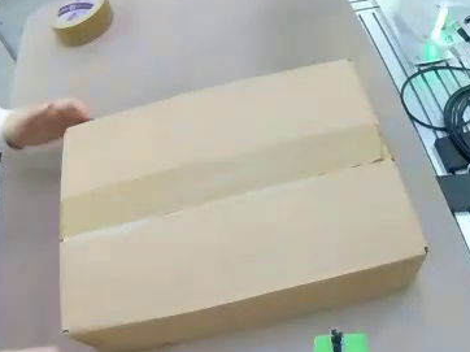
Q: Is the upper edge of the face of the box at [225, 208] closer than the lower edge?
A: no
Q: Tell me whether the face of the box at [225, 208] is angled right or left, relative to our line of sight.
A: left
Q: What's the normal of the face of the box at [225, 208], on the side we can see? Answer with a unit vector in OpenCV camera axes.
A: [-0.17, -0.50, -0.85]
